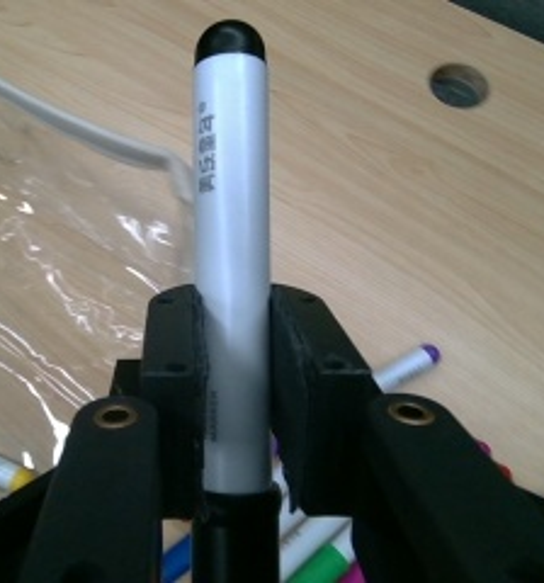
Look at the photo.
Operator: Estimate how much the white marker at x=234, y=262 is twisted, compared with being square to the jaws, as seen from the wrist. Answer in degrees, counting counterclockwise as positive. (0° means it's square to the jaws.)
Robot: 2
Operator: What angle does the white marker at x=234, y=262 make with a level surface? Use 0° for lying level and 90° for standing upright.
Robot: 17°.
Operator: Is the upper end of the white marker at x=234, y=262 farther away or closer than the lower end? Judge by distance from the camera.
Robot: Farther away.
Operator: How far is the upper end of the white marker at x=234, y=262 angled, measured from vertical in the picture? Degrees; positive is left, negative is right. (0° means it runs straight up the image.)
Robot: 2
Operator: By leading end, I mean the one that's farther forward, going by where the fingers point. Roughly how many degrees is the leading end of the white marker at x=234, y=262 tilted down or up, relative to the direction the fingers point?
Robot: 66° up.
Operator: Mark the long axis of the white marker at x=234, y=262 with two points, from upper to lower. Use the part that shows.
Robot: x=226, y=22 and x=242, y=492
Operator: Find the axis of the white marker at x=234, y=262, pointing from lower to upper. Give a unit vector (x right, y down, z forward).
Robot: (-0.04, -0.99, 0.09)
